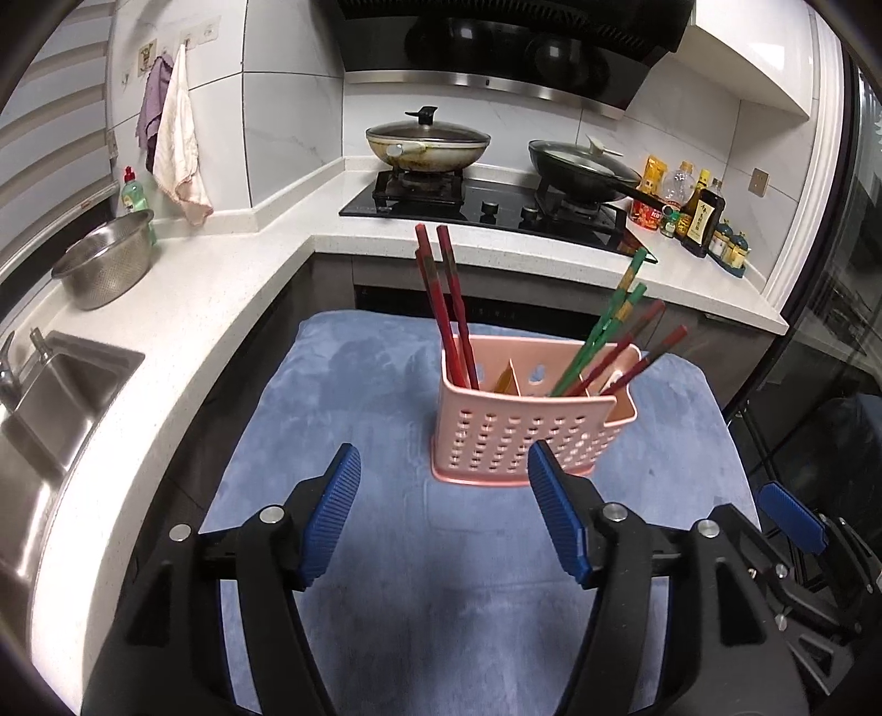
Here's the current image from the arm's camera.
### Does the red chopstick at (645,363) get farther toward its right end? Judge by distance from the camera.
no

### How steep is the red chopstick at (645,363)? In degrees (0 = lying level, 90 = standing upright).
64°

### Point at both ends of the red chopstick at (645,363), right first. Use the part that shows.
(685,327) and (602,397)

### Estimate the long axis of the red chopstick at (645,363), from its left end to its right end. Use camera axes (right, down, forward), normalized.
(0.51, -0.61, -0.61)

